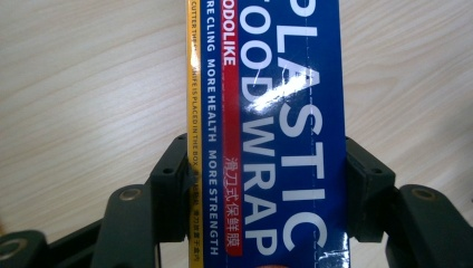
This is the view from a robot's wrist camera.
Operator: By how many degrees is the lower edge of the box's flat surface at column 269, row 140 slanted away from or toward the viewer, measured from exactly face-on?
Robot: toward the viewer by 3°
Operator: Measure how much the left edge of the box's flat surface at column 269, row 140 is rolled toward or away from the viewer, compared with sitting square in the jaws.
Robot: toward the viewer by 4°
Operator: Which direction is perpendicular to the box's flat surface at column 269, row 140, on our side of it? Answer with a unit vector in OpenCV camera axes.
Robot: [0.06, -0.08, -1.00]
